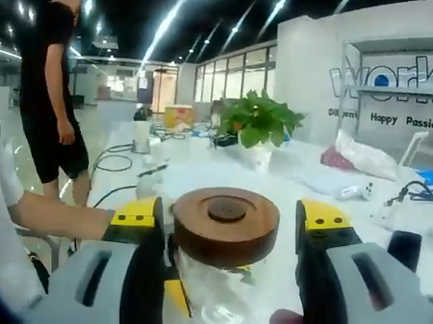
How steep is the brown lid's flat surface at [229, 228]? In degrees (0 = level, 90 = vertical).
1°

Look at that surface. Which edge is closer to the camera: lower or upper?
the lower edge

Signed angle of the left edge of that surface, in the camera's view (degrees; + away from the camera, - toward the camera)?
-6

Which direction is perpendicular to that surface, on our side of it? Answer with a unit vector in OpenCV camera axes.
(0.06, -0.93, -0.35)

